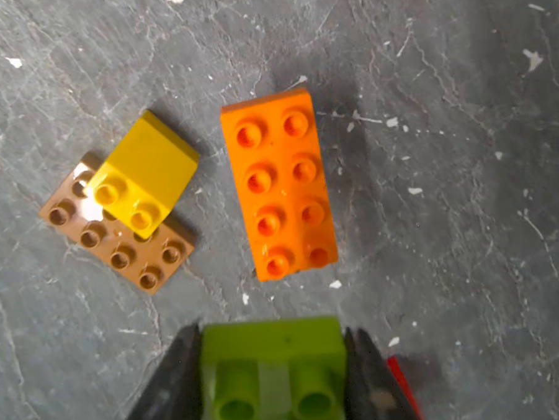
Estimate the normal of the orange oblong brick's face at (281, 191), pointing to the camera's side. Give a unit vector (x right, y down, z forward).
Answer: [0.07, 0.38, -0.92]
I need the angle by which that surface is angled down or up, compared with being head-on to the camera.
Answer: down by 20°
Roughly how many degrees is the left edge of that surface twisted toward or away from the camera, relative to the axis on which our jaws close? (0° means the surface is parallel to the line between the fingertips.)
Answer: toward the camera by 4°
